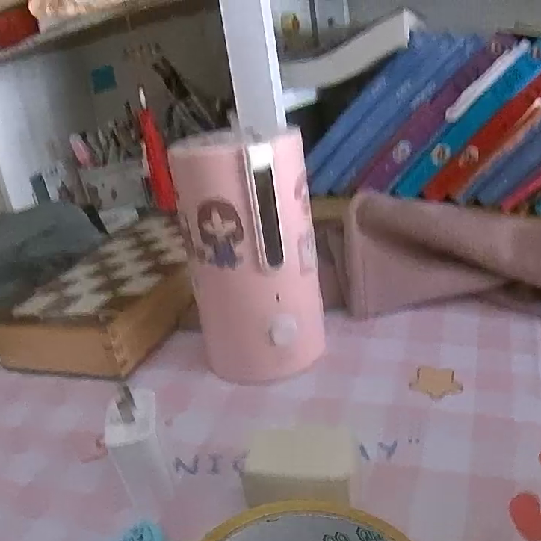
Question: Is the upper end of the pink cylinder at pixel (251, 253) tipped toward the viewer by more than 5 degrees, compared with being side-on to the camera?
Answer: Yes.

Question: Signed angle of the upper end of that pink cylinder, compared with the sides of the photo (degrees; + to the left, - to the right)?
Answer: 7

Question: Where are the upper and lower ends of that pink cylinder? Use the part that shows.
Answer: (236, 128) and (268, 381)

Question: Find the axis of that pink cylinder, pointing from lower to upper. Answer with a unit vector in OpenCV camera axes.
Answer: (-0.10, -0.92, -0.38)

